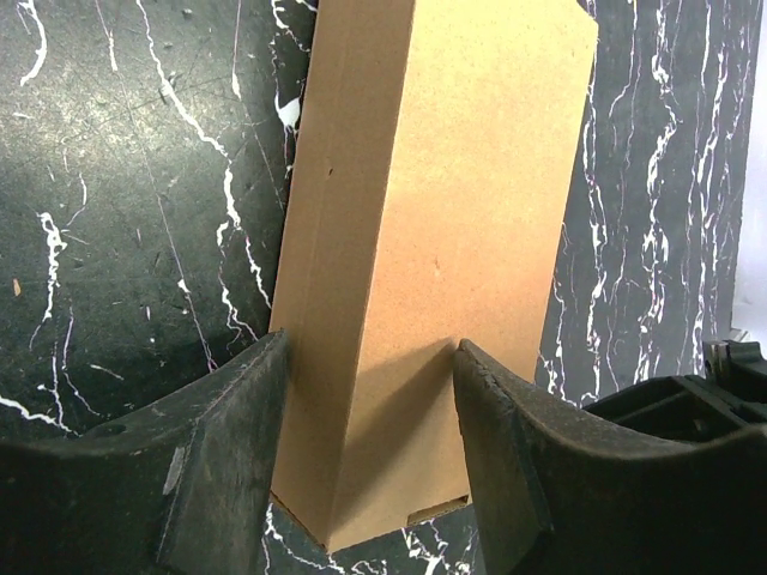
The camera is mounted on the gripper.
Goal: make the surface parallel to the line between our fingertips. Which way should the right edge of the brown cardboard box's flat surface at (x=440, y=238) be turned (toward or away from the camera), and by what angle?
turn it toward the camera by 39°

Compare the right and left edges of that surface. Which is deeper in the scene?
the right edge

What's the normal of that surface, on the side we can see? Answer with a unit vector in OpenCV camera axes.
(0.64, 0.15, -0.76)

